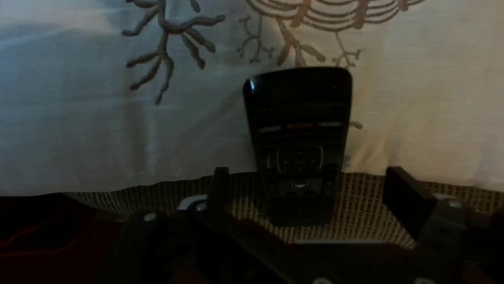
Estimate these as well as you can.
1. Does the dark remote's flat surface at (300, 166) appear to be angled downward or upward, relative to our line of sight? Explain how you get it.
Normal (right, down, forward): [0.01, 0.78, -0.63]
Result: down
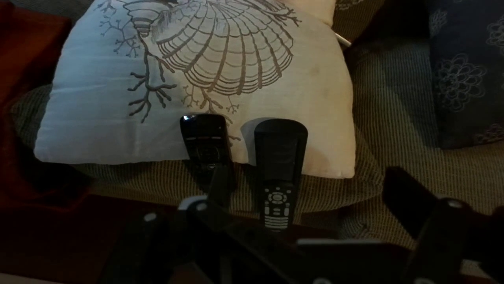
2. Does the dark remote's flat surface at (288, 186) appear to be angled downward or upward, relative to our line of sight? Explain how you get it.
Normal (right, down, forward): [-0.11, 0.67, -0.74]
Result: down
